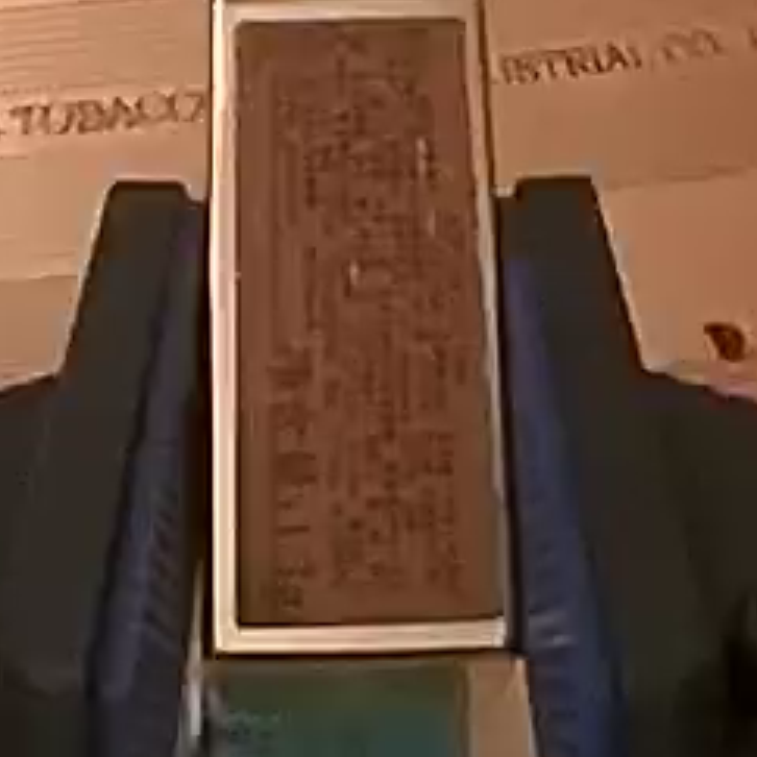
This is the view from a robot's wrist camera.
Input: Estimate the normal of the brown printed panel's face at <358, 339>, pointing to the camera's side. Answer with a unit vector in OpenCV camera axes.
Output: x=0.03, y=-0.24, z=-0.97
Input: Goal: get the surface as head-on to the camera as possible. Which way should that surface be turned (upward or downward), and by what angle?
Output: Turn it 15° down.
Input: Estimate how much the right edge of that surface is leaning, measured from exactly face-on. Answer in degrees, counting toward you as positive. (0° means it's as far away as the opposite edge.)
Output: -1
